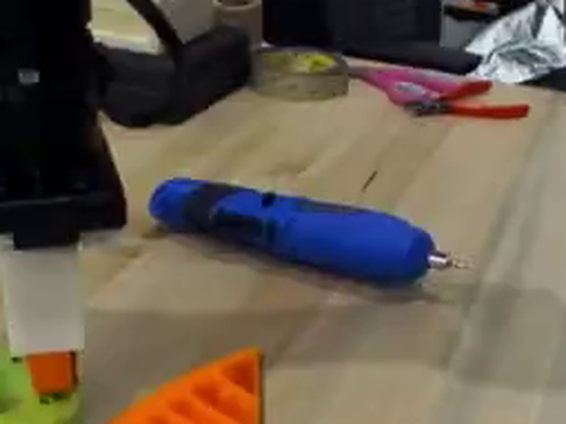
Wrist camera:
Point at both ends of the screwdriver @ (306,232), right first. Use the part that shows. (464,269) and (151,195)
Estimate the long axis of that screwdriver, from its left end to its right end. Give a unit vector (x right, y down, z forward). (0.91, 0.21, -0.36)
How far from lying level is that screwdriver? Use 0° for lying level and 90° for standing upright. 1 degree
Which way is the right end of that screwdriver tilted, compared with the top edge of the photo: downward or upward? down
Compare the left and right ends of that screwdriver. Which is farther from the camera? left
